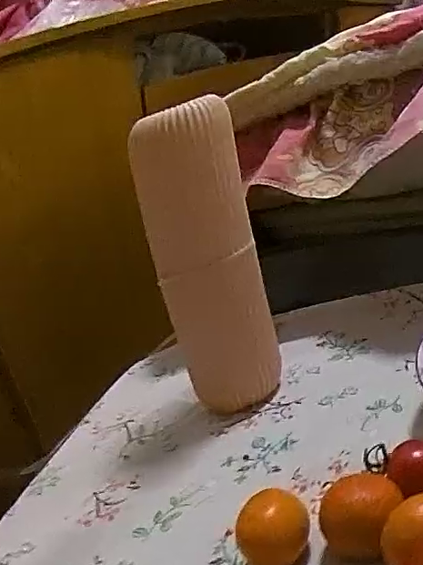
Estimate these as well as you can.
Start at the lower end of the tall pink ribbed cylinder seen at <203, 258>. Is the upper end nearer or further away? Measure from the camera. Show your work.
Ends: upper <175, 105>; lower <245, 410>
Axis, lower to upper (right, down, forward): [-0.29, -0.92, -0.27]
Result: nearer
